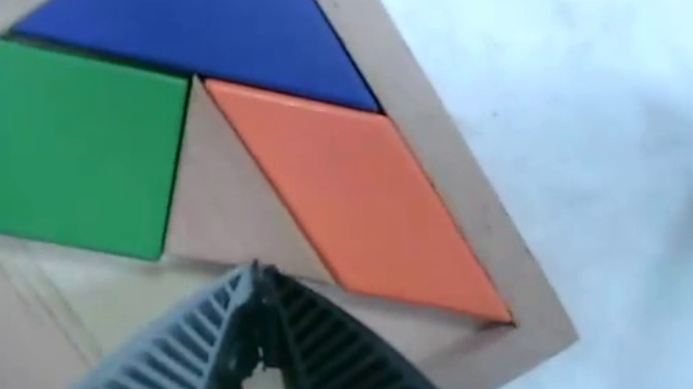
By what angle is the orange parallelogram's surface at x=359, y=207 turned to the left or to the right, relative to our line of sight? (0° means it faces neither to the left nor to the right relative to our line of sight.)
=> right by 10°
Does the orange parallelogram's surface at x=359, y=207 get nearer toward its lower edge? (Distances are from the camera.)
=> no
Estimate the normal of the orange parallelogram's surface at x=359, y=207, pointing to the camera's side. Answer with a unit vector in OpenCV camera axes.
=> (0.14, 0.23, -0.96)
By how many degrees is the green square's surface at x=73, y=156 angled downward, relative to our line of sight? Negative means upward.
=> 11
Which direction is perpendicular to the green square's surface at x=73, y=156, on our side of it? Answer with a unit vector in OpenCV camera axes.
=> (0.11, 0.24, -0.96)
